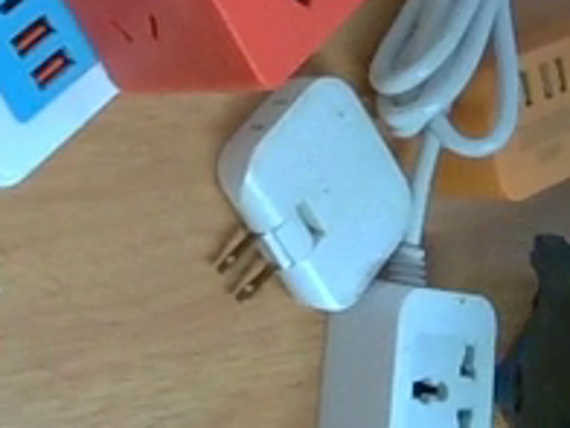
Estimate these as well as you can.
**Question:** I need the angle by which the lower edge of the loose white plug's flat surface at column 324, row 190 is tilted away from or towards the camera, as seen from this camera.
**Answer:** 2° away

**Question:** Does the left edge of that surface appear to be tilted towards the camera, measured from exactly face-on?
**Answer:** yep

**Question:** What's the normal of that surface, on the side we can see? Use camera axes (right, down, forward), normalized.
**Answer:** (0.65, 0.05, -0.76)

